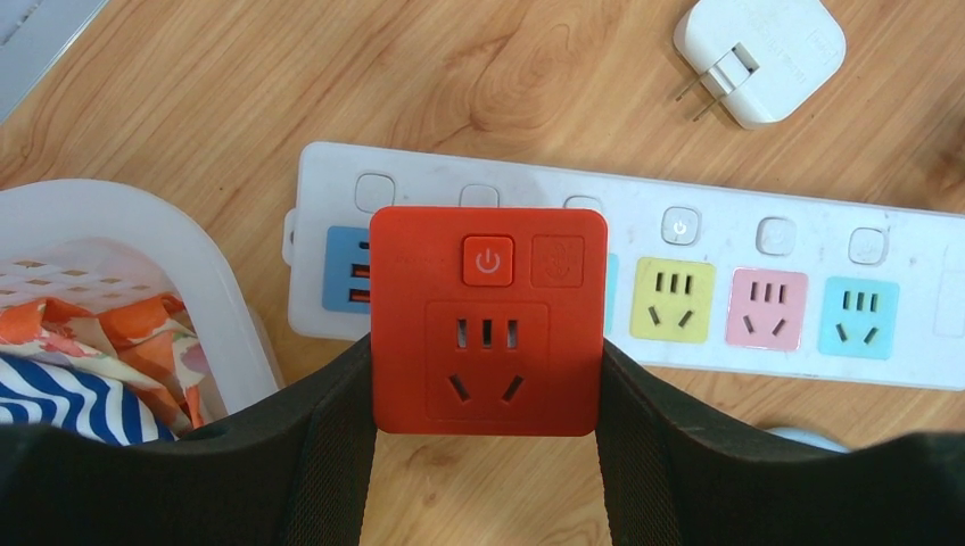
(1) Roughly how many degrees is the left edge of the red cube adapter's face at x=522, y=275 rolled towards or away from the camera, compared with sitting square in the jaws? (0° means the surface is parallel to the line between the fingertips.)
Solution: 0°.
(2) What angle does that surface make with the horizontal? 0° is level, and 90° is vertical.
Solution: 6°.
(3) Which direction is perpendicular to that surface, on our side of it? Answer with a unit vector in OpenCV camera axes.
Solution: (-0.03, 0.11, -0.99)
